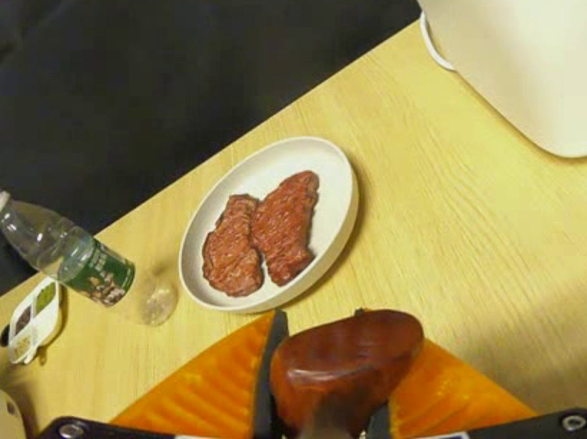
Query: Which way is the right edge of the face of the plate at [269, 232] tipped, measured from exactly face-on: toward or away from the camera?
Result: toward
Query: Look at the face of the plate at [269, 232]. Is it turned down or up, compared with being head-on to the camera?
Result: up
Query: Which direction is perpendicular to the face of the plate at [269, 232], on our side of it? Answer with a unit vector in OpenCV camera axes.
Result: [-0.57, -0.50, -0.65]
